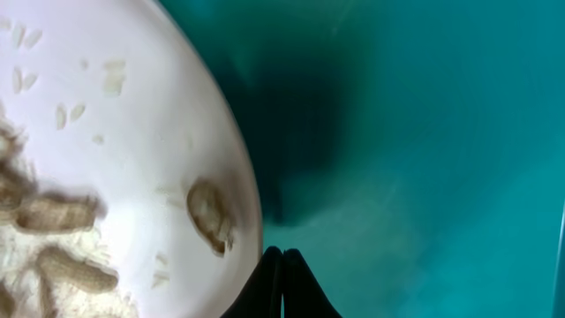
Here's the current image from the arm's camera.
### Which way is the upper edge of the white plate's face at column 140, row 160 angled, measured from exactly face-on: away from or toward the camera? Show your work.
Normal (right, down, forward): [0.03, 0.22, -0.98]
Result: toward the camera

